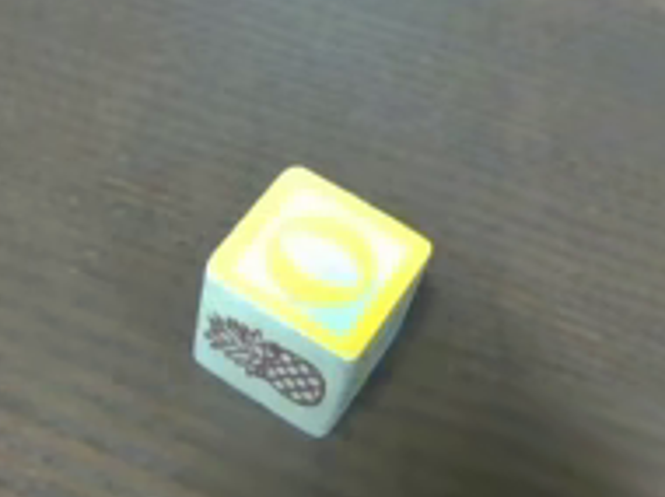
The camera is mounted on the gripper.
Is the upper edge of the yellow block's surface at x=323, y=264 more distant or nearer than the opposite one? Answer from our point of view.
More distant
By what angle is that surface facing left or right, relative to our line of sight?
11° right
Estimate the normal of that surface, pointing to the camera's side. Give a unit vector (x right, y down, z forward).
(0.17, -0.55, -0.82)
